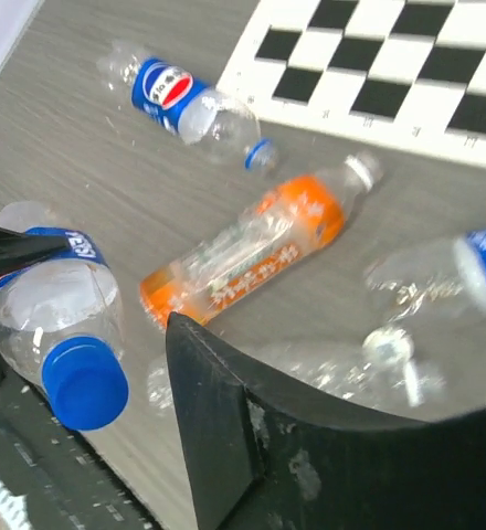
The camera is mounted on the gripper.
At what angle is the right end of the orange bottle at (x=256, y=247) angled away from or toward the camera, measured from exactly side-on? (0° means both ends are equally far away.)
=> 0°.
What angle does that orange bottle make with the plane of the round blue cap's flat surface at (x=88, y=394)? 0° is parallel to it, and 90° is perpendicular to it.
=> 10°.
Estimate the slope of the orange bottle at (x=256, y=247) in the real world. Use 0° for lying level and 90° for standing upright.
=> 2°.
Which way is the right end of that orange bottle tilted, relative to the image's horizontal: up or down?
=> Up.
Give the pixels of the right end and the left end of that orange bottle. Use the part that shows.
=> (x=378, y=162) and (x=152, y=320)
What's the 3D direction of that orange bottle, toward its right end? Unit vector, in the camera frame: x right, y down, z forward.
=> (0.81, -0.59, -0.03)
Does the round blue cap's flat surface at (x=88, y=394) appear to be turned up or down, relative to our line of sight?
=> Down.
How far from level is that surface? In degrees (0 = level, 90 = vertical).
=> 51°.
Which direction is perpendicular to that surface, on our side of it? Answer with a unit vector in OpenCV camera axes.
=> (0.40, 0.30, -0.87)
